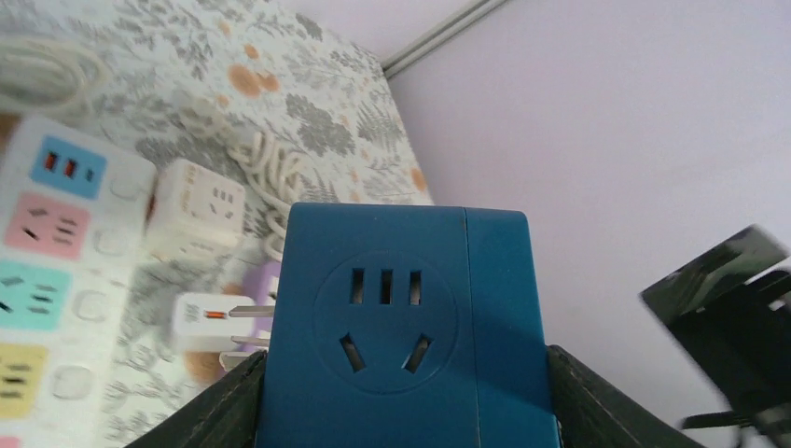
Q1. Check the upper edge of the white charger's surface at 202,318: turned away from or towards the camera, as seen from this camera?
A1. away

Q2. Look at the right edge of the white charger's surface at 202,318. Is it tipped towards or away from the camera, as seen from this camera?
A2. away

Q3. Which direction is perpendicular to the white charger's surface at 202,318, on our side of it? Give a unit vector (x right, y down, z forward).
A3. x=0.55, y=-0.34, z=-0.76

